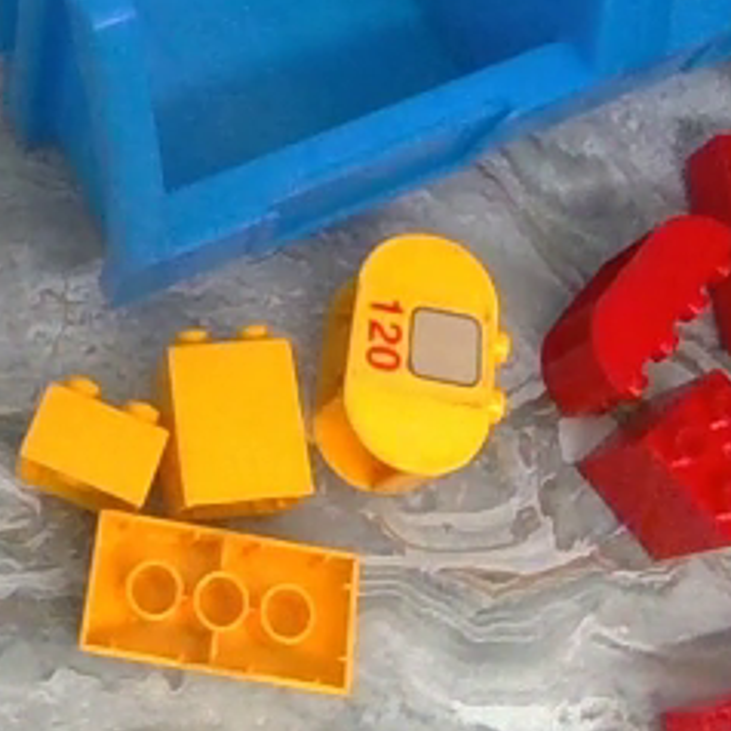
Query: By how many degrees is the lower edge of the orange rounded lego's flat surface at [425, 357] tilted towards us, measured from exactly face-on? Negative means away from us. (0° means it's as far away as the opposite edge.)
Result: 16
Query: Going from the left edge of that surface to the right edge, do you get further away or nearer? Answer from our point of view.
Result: Further away
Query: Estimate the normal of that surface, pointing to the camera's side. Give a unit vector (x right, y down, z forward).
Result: (0.29, -0.25, -0.92)
